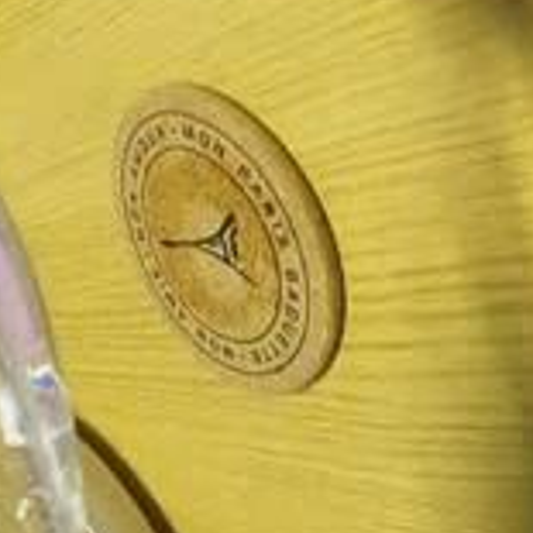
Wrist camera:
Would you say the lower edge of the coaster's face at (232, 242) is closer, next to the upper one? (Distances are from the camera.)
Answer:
No.
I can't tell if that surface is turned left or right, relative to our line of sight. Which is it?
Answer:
Left.
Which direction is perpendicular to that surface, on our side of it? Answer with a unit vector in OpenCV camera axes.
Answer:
(-0.80, 0.36, -0.49)
